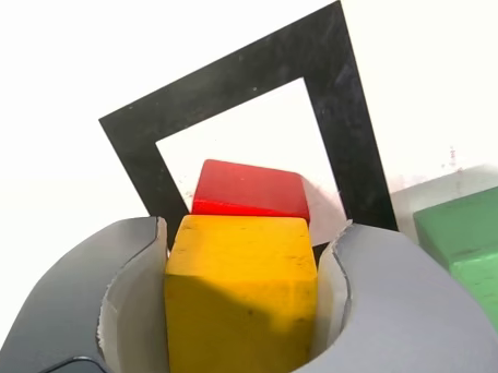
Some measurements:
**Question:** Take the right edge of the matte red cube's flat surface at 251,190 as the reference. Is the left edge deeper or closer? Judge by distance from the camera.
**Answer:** Closer

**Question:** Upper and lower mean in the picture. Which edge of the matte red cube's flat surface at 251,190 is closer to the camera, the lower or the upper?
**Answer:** Lower

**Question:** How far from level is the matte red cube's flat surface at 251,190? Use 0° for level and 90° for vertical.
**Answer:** 90°

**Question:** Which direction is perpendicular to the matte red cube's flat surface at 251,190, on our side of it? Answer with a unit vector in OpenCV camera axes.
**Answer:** [0.18, -0.91, -0.38]

